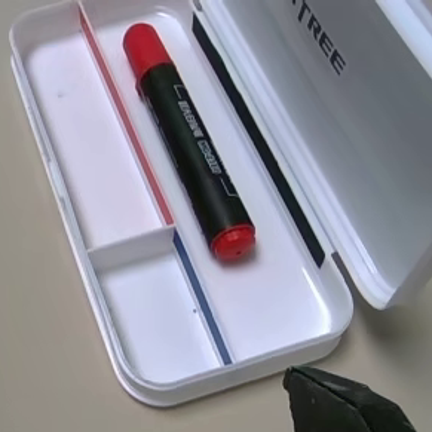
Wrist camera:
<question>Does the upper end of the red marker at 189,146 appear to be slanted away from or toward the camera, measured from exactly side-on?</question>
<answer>Away.</answer>
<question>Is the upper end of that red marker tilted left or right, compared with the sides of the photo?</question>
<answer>Left.</answer>
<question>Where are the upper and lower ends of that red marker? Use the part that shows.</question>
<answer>135,24 and 239,258</answer>
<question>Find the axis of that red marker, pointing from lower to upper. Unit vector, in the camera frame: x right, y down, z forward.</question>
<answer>[-0.36, -0.78, 0.51]</answer>
